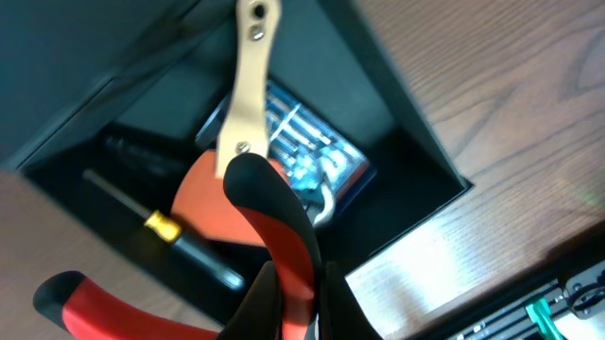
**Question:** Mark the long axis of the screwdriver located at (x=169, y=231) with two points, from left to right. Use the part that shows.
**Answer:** (x=86, y=170) and (x=243, y=286)

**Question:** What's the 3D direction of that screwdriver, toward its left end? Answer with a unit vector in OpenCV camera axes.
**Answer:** (-0.69, -0.66, -0.30)

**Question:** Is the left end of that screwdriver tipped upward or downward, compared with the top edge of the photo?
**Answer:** Upward.

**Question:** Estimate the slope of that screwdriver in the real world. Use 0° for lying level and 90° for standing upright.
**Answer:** 1°.

